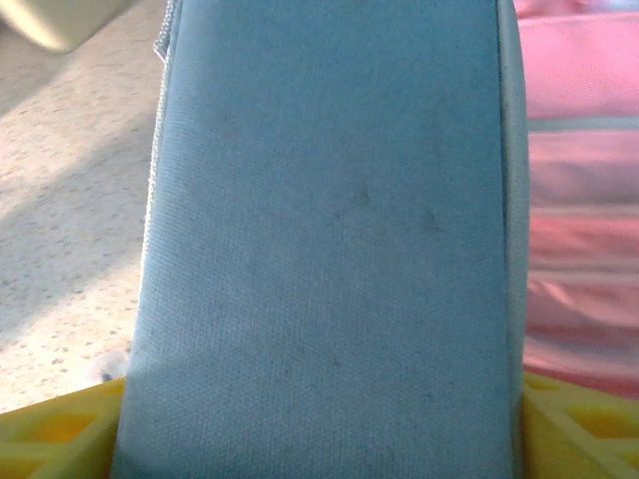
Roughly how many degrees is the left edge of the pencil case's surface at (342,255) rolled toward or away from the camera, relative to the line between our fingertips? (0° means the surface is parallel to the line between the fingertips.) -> 4° toward the camera
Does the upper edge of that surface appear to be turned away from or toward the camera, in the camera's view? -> away from the camera
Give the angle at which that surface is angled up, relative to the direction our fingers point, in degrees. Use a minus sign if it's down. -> 38
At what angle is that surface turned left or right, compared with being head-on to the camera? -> 6° right
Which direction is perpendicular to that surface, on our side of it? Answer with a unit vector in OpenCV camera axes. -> [0.05, -0.21, -0.98]
